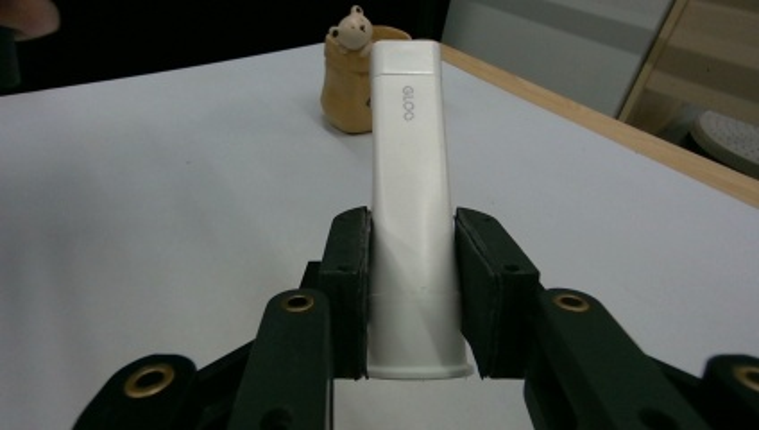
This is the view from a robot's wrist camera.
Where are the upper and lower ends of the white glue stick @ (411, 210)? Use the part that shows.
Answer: (403, 40) and (418, 379)
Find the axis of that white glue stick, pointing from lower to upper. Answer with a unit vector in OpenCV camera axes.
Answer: x=-0.02, y=-0.95, z=0.32
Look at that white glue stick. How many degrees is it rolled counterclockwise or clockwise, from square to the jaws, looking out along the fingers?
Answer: 1 deg counterclockwise
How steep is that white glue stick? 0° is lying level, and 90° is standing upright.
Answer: 30 deg
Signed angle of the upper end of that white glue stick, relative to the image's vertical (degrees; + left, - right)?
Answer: 3
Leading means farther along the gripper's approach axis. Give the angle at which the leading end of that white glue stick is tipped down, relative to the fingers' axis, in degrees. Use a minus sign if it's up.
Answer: -53
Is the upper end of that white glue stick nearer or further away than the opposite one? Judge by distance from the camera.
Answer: further away
